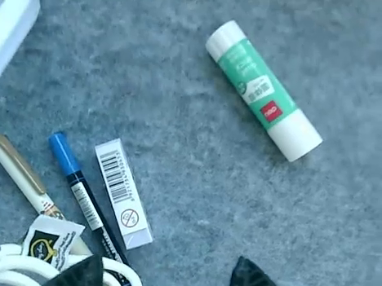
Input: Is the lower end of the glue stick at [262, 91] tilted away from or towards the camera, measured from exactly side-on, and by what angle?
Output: towards the camera by 6°
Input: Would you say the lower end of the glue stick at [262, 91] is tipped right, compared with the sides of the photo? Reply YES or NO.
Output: YES
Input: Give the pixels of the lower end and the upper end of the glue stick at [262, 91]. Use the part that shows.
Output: [305, 154] and [219, 27]
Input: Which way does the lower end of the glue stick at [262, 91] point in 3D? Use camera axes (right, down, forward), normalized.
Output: x=0.55, y=0.83, z=-0.10
